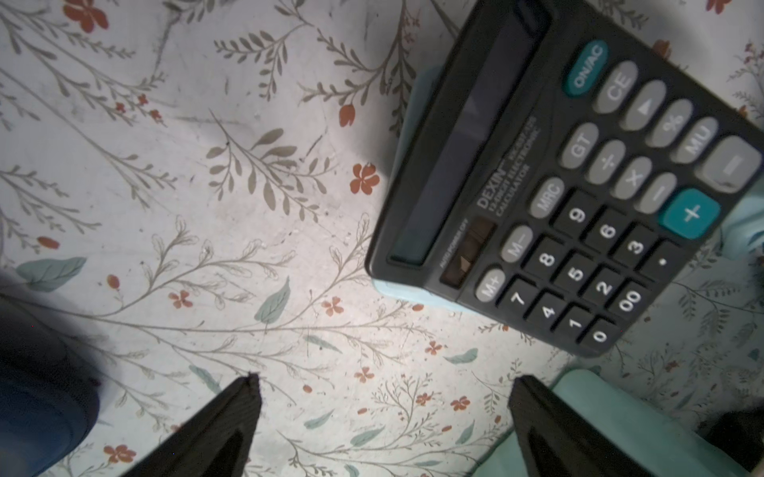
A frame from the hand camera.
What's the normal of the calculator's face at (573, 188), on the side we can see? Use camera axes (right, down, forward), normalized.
[0.05, 0.37, -0.93]
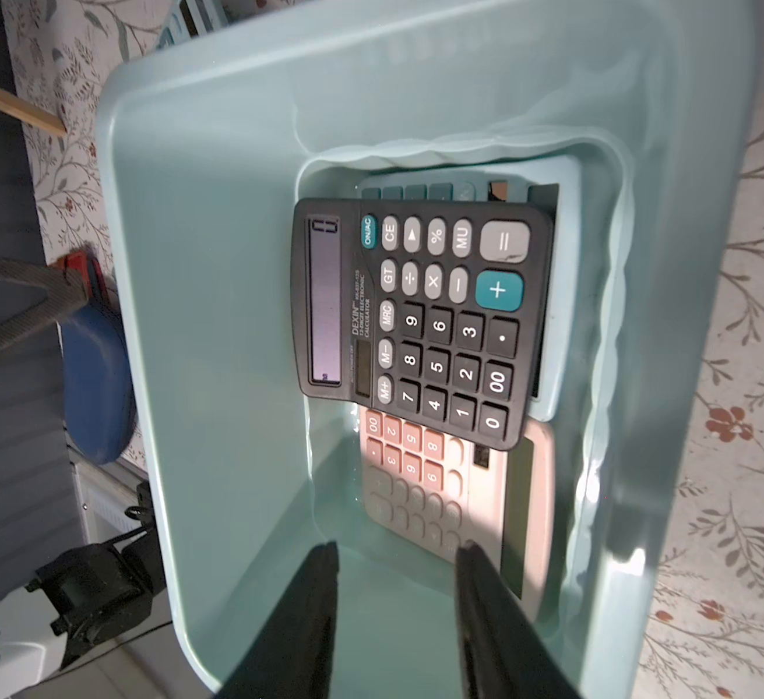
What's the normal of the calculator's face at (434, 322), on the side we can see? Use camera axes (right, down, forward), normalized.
[-0.50, 0.25, -0.83]
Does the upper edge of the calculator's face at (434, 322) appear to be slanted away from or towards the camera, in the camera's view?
Towards
